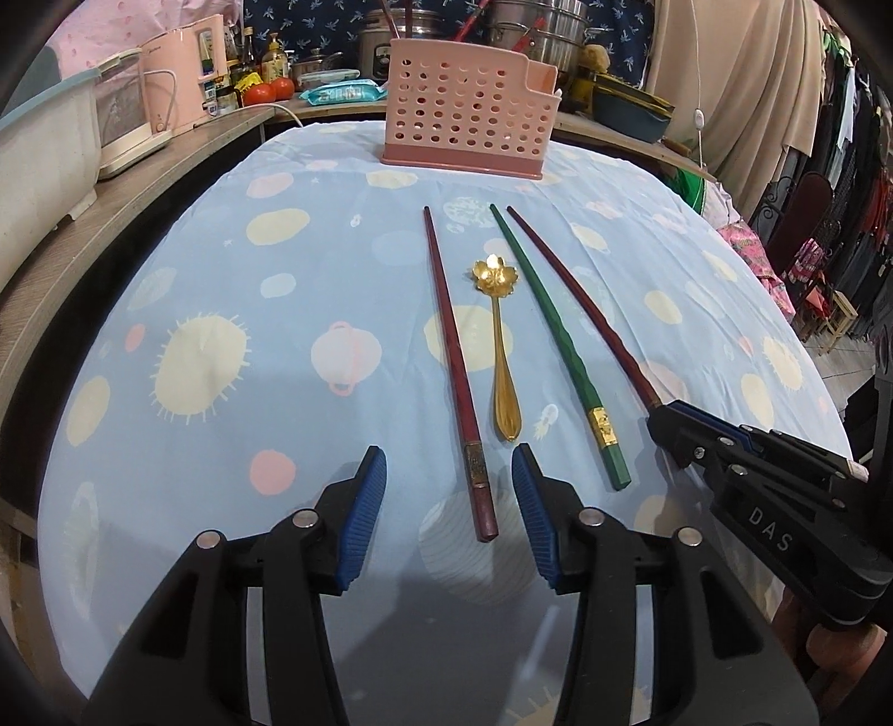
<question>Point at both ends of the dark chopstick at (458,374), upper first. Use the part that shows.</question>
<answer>(425,206) and (489,541)</answer>
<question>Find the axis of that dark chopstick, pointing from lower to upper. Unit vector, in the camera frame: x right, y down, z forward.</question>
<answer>[-0.13, -0.79, 0.60]</answer>
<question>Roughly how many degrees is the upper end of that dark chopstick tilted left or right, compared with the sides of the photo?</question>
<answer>Left by 11 degrees.</answer>
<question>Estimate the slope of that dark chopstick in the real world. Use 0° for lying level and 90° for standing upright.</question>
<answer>1 degree.</answer>
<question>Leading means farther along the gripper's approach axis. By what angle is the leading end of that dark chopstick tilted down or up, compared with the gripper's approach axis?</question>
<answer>Up by 37 degrees.</answer>
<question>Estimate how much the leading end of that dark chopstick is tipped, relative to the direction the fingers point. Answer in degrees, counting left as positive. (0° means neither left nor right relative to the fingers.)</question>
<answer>10</answer>
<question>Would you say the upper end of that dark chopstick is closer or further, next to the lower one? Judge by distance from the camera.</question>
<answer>Further.</answer>
